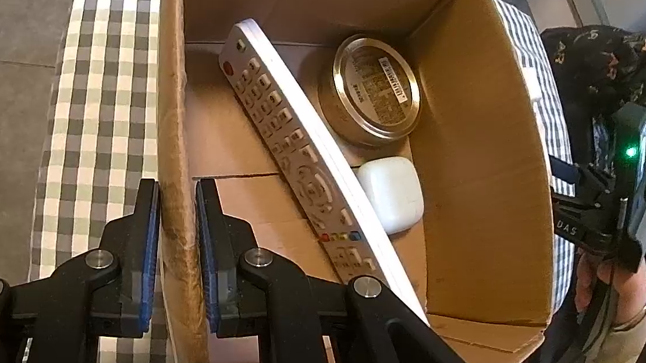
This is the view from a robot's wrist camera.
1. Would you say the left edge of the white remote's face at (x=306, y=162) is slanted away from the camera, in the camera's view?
yes
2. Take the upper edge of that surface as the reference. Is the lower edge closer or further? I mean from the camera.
further
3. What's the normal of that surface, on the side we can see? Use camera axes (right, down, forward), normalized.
x=-0.66, y=0.47, z=-0.59
